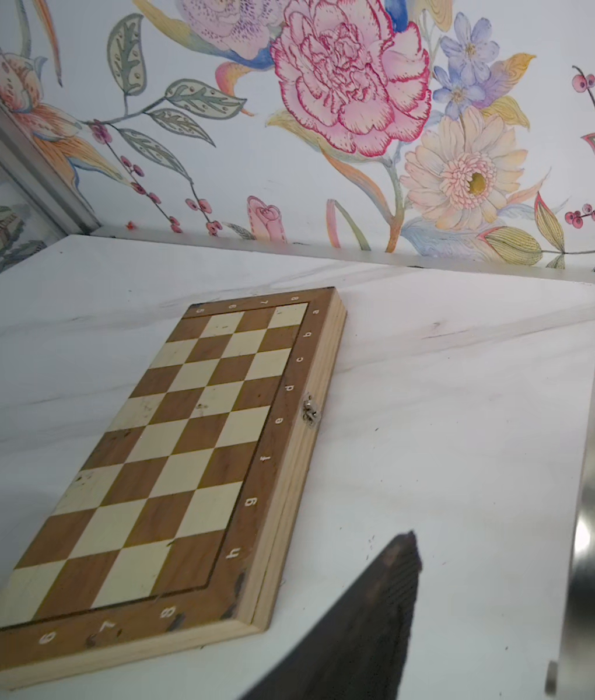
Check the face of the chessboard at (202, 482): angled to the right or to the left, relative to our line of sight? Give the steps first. Normal (right, down, forward): [-0.41, -0.69, -0.60]
Result: to the left
